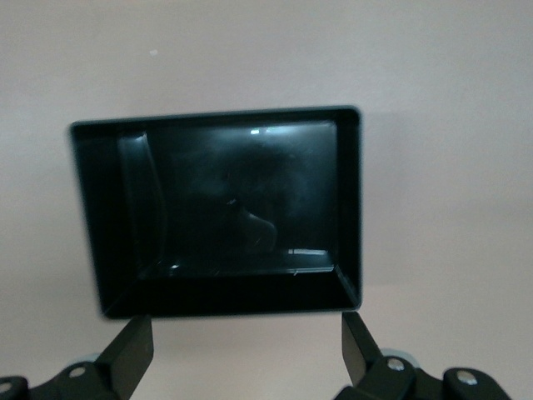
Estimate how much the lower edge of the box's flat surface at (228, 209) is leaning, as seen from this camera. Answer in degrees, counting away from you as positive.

13

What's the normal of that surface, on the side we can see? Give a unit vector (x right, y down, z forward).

x=-0.02, y=0.19, z=-0.98

